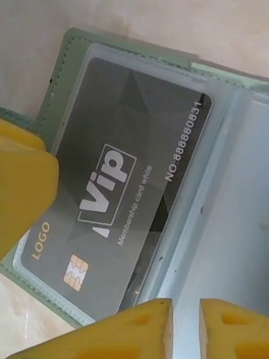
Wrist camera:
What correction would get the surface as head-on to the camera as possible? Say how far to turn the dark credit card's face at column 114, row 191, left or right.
Turn it 37° right
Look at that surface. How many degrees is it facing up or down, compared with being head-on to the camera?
2° up
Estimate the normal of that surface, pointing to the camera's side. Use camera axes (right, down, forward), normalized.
(-0.56, -0.06, -0.83)
